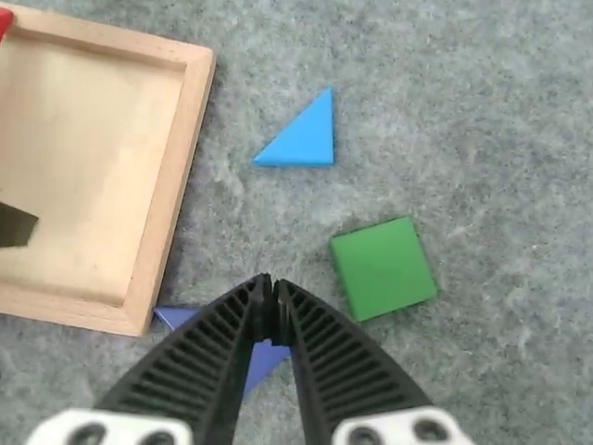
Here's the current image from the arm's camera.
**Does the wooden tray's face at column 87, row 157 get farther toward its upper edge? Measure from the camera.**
yes

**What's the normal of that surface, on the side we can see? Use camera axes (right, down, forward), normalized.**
[0.06, -0.15, -0.99]

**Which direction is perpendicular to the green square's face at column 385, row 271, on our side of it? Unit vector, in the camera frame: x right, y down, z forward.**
[0.04, -0.18, -0.98]

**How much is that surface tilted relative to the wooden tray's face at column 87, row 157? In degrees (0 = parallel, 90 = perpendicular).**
2°

